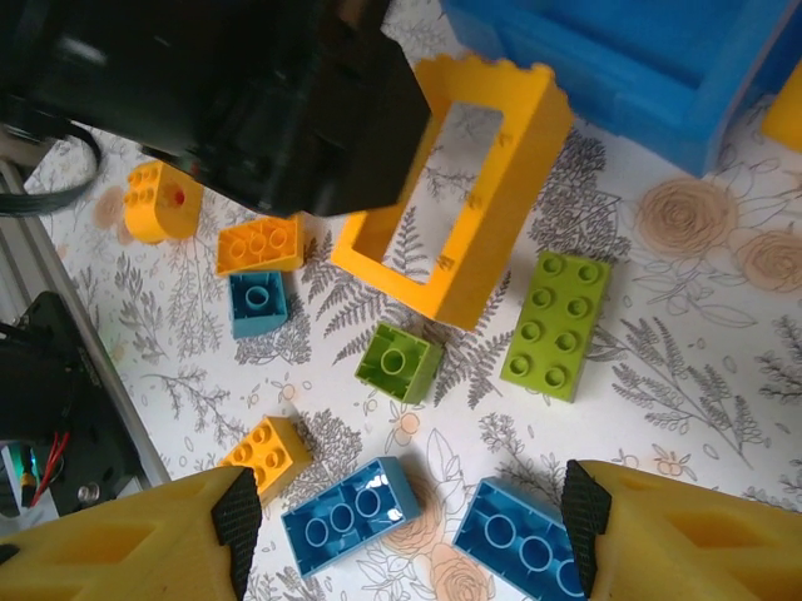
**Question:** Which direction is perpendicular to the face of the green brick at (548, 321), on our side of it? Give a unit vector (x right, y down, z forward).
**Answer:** (-0.40, -0.25, -0.88)

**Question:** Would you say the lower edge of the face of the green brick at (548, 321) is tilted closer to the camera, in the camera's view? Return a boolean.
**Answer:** True

